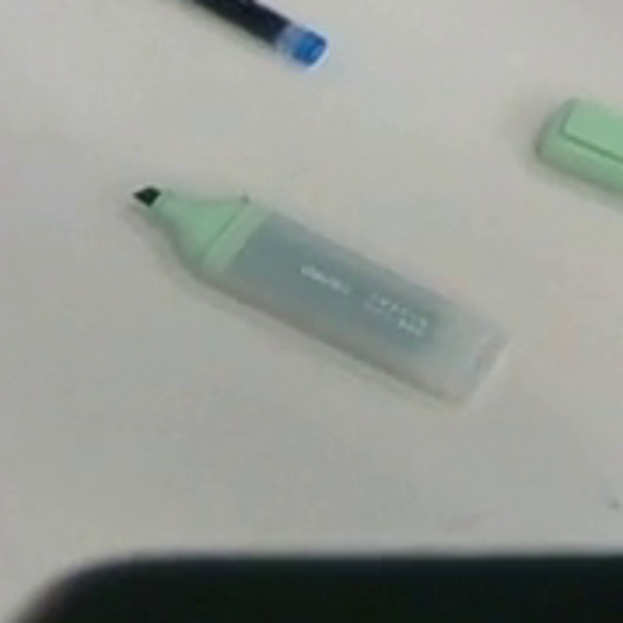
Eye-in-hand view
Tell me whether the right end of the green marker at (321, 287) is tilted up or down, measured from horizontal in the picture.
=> Down.
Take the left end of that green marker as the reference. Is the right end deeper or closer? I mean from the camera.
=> Closer.
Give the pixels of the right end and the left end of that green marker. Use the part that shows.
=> (486, 374) and (138, 192)
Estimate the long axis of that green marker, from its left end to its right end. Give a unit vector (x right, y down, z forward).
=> [0.84, 0.51, -0.17]
